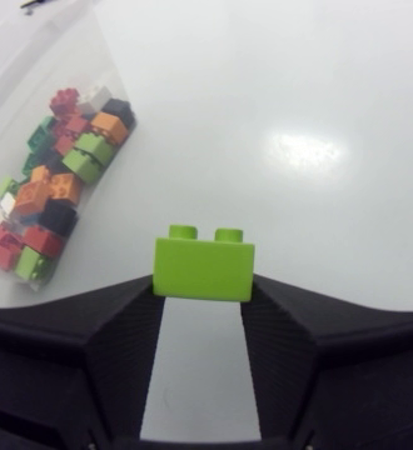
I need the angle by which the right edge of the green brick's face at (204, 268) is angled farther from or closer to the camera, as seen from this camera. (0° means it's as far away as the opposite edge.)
1 deg closer
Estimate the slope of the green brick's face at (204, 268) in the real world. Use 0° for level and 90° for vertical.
24 deg
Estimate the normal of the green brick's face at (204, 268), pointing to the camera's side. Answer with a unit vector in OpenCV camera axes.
[-0.01, 0.01, -1.00]
